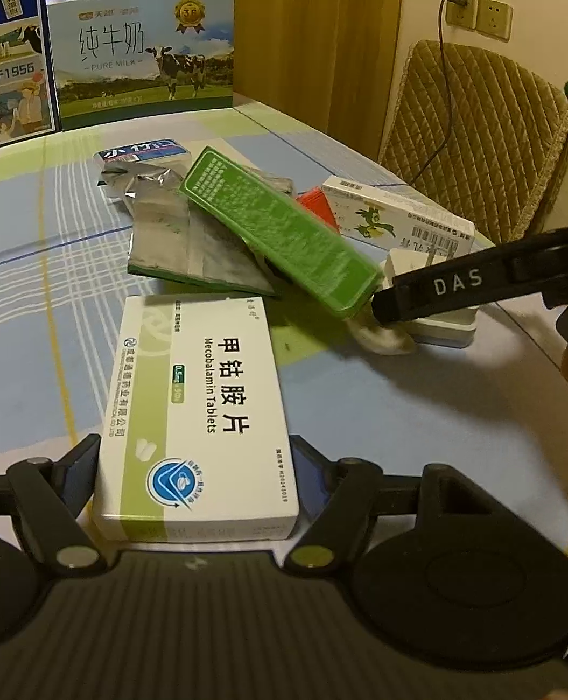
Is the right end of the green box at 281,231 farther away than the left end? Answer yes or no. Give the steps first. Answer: Ends: right 369,301; left 190,168
Axis, left to right (right, down, forward): (0.75, 0.65, -0.10)
Result: No.
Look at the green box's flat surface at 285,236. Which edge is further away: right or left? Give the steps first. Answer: Normal (right, down, forward): (-0.25, 0.15, -0.96)
Result: The left edge.
